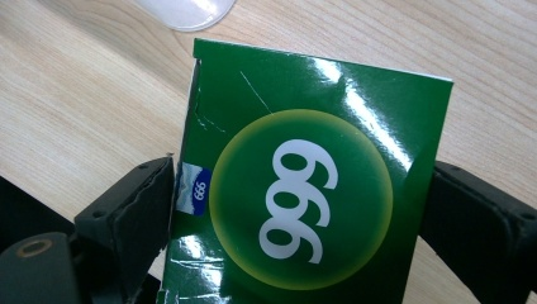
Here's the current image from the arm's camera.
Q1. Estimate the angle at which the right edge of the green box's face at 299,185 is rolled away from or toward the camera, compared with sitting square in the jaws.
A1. 4° toward

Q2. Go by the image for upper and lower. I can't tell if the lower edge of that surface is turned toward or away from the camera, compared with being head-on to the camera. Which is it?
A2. Away

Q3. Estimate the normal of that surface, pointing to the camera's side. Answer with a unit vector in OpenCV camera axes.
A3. (-0.06, 0.10, -0.99)

